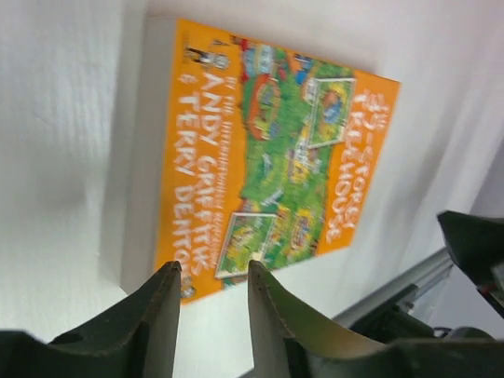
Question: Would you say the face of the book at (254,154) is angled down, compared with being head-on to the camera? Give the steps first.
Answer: Normal (right, down, forward): (0.71, 0.31, -0.63)
Result: Yes.

